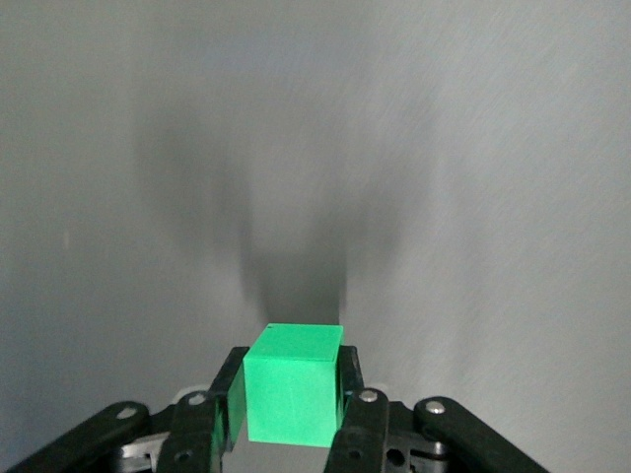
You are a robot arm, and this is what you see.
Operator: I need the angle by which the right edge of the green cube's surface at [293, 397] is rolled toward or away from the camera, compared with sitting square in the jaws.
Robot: toward the camera by 8°
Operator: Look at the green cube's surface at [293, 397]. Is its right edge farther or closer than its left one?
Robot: closer
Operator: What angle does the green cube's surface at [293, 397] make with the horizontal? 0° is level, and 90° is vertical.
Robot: 6°
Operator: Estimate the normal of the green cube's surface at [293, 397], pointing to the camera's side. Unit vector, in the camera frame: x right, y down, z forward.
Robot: x=-0.15, y=0.04, z=-0.99
